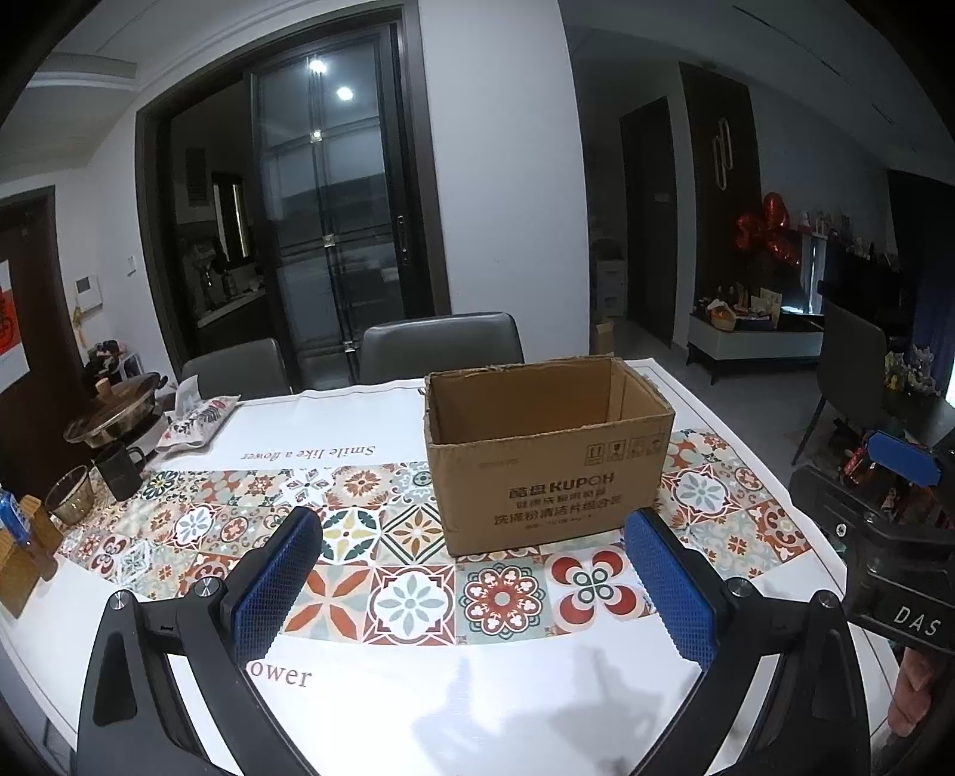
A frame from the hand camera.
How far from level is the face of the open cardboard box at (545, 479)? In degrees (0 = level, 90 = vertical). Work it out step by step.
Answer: Normal (right, down, forward): [0.10, 0.46, -0.88]
Up: [-0.09, -0.89, -0.45]
Result: 89°
